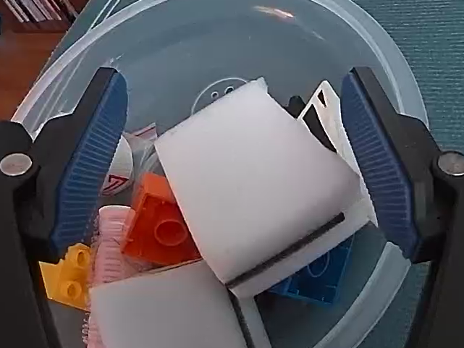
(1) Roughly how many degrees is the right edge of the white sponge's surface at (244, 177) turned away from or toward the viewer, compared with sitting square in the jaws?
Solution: Toward the viewer by 21 deg
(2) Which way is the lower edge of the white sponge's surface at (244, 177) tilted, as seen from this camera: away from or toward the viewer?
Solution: Toward the viewer
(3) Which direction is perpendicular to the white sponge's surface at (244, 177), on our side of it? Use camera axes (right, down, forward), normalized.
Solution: (-0.35, -0.55, -0.76)
